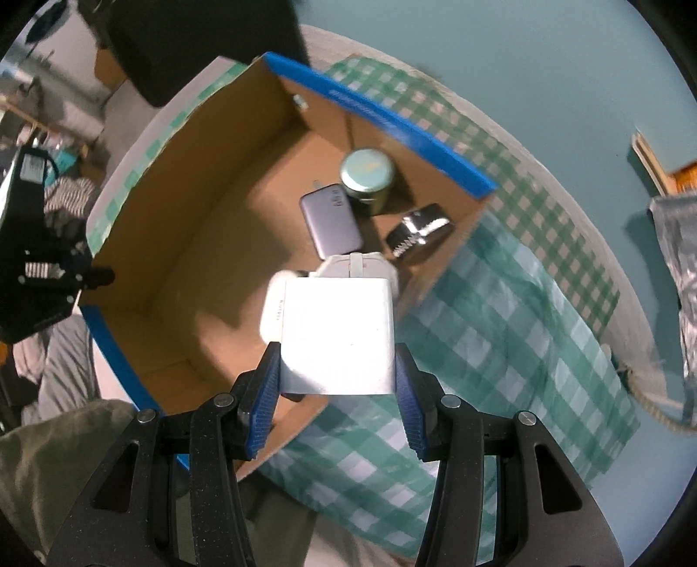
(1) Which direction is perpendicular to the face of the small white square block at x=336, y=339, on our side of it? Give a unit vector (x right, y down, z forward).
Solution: (0.02, -0.23, -0.97)
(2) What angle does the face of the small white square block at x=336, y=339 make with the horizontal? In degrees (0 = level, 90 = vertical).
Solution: 11 degrees
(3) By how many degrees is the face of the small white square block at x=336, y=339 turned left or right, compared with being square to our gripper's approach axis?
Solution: 1 degree left
